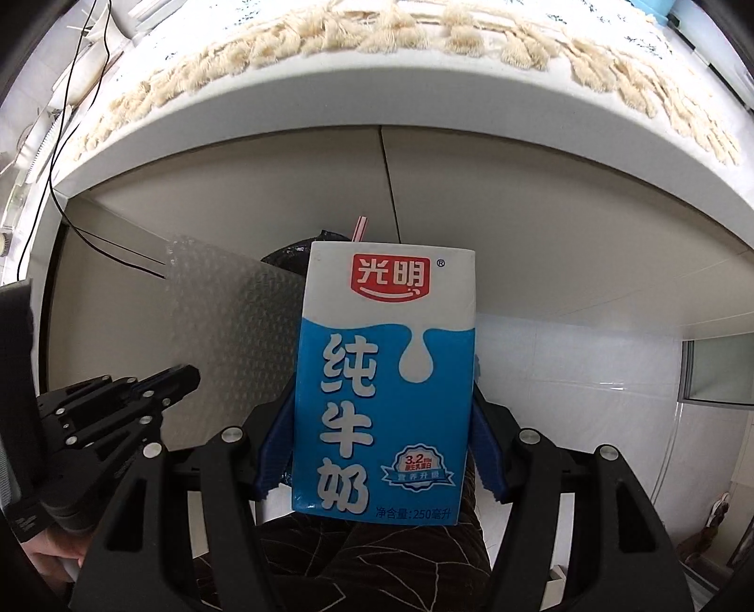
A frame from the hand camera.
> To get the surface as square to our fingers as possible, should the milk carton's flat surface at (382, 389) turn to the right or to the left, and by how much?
turn it to the right by 2°
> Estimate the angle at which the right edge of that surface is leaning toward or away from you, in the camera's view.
toward me by 2°
